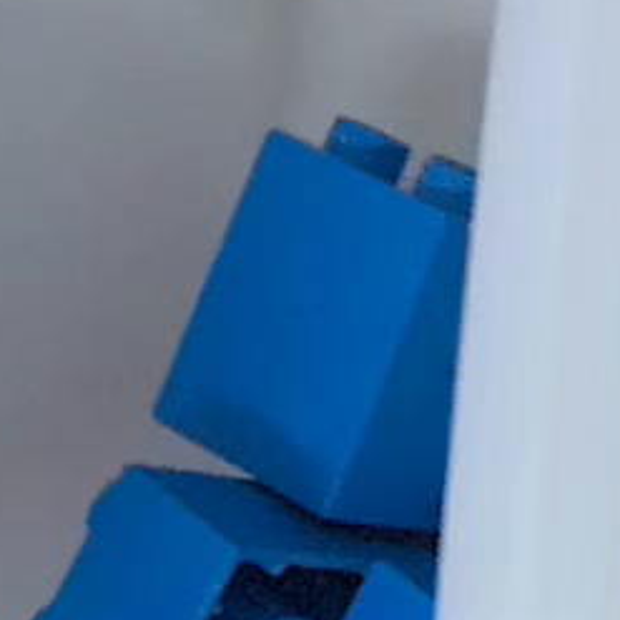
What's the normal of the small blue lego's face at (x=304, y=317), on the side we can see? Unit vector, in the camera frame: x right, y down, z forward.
[-0.67, -0.19, -0.72]

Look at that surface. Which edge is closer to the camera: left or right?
right

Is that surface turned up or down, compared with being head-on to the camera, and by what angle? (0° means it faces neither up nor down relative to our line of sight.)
up by 14°

